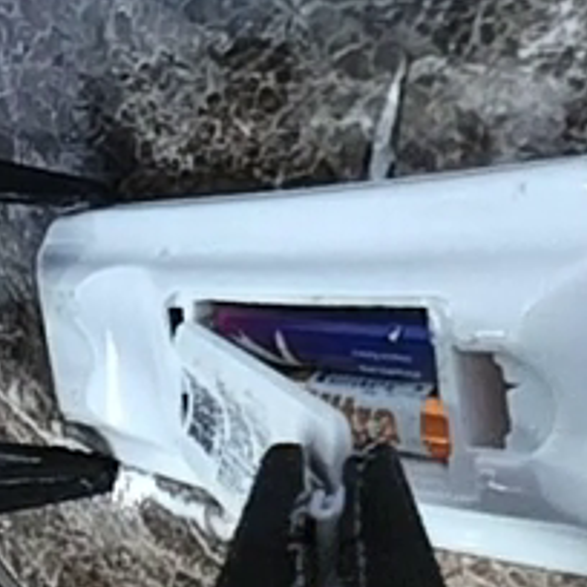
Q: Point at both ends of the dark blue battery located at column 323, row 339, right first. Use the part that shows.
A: column 439, row 351 and column 208, row 324
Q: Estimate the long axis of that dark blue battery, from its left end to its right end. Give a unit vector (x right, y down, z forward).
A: x=0.70, y=0.06, z=-0.72
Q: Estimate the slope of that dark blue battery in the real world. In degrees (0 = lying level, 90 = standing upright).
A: 1°.
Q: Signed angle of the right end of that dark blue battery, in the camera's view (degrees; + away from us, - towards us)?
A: -45
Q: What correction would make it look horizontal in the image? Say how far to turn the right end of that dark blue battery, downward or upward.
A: Turn it 7° upward.
